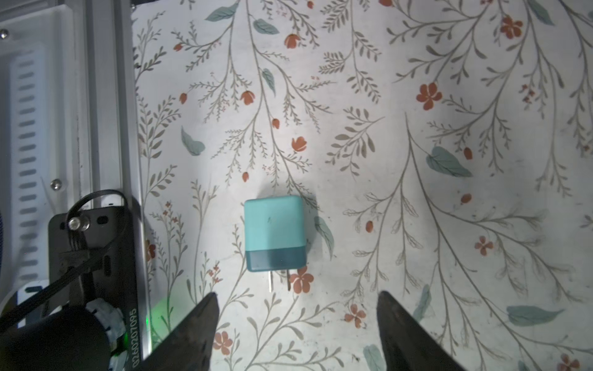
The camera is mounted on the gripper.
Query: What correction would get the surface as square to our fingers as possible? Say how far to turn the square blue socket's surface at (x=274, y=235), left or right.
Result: turn it 6° right
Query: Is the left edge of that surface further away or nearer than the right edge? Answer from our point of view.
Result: further away
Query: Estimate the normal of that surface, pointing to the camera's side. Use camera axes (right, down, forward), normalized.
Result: [-0.08, -0.10, -0.99]
